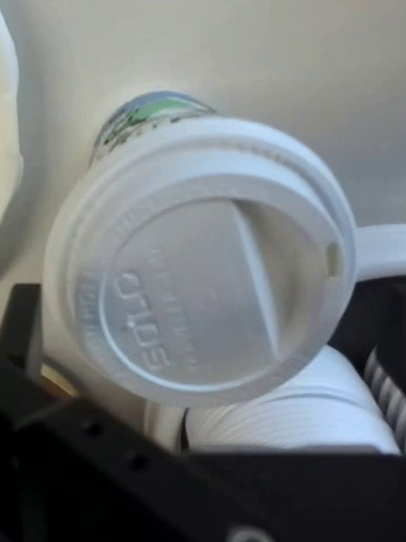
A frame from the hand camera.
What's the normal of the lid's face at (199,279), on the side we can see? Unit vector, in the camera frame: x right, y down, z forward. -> (0.19, 0.52, -0.83)
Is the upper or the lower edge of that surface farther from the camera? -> Lower.
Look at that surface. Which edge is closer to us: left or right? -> Left.
